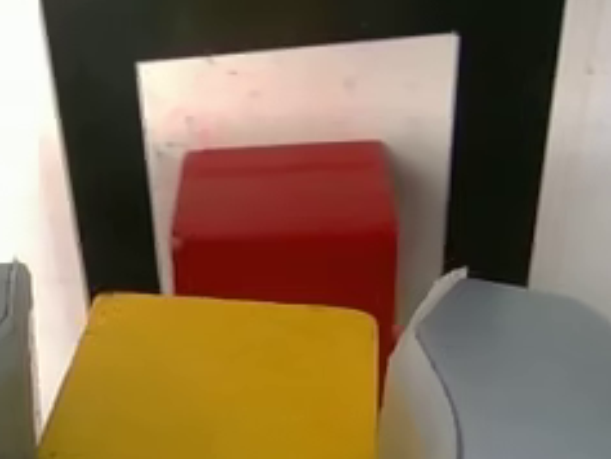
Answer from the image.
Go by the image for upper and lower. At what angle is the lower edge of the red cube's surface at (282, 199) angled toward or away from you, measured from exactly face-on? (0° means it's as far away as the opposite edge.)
64° toward me
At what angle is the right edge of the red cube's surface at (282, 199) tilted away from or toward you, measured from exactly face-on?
1° toward me
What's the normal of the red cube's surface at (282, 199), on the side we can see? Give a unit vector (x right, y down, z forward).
[0.01, -0.88, -0.47]
